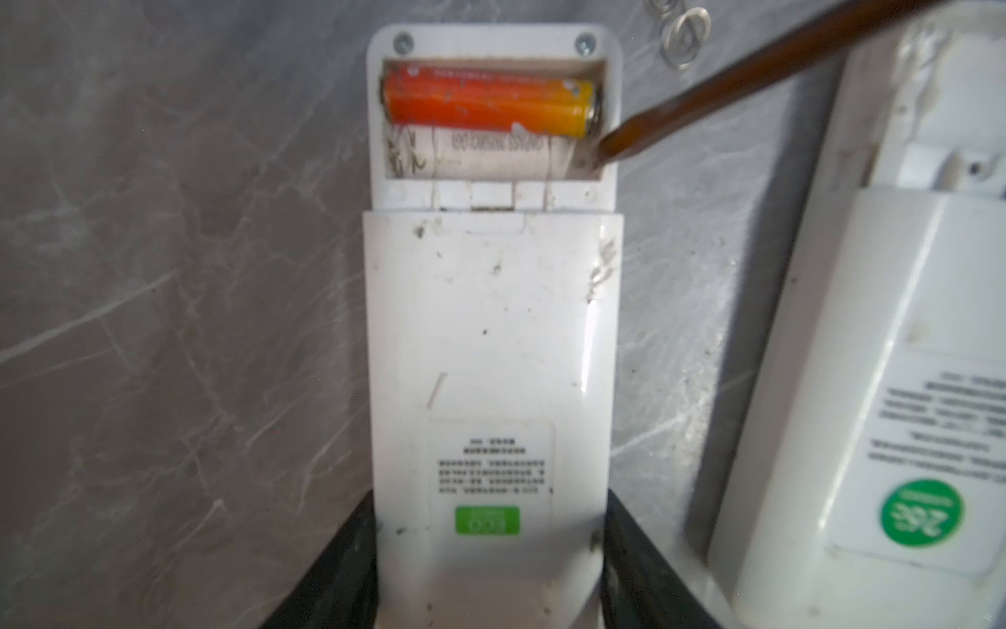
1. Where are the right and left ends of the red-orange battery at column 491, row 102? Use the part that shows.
column 599, row 112 and column 381, row 92
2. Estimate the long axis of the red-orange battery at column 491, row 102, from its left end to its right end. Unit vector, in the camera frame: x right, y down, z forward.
[1.00, 0.09, 0.03]
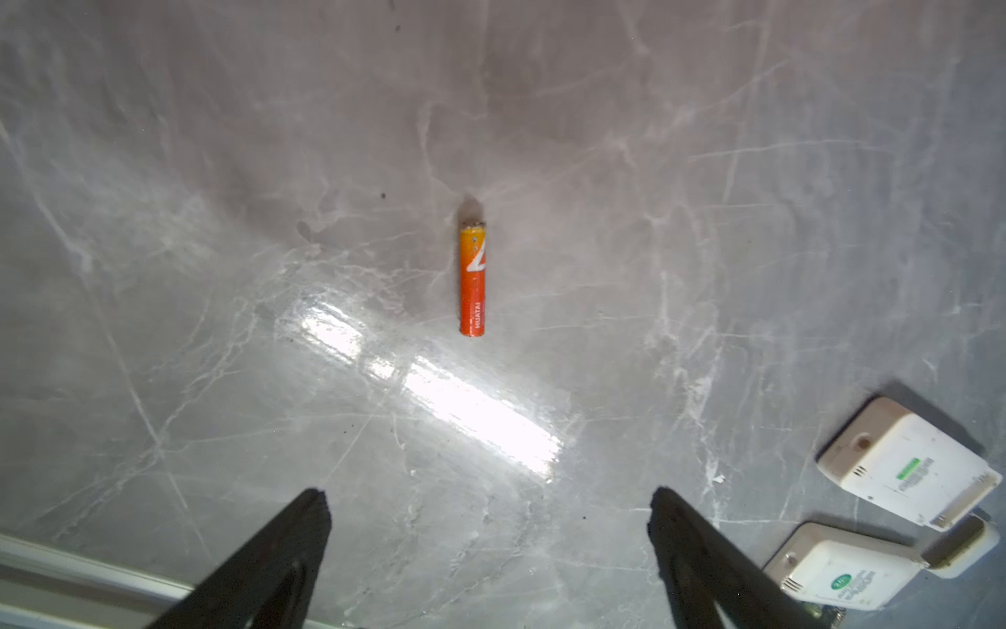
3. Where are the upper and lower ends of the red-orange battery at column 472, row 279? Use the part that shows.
column 472, row 222 and column 472, row 336
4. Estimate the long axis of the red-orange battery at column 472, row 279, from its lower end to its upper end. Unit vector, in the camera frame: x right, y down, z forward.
[0.03, -0.91, -0.41]
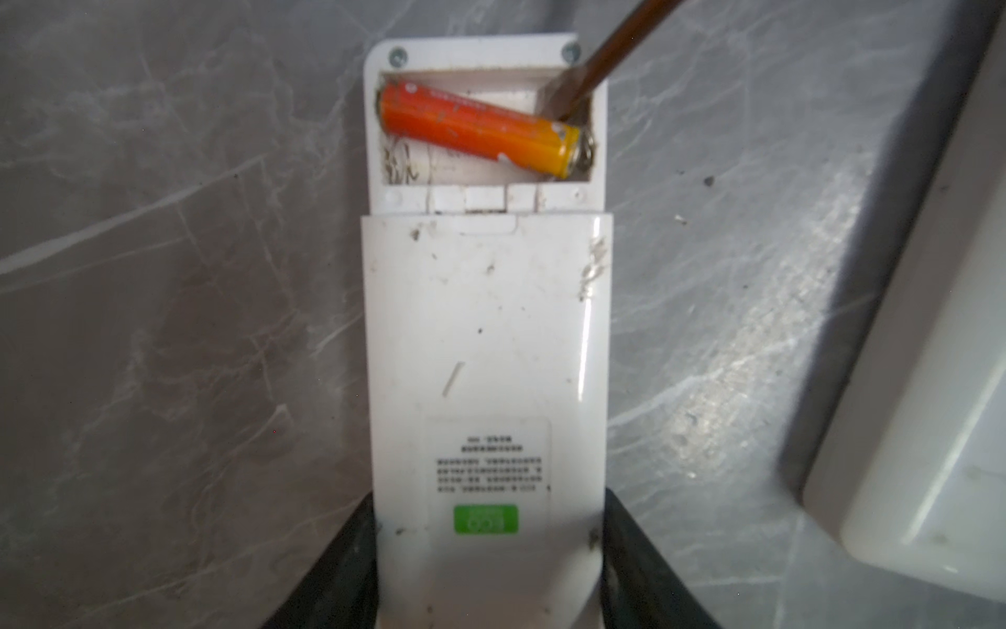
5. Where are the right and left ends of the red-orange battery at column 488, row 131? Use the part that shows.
column 591, row 161 and column 377, row 99
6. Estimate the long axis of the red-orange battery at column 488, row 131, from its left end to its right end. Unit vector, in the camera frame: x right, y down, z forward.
[0.96, 0.28, -0.01]
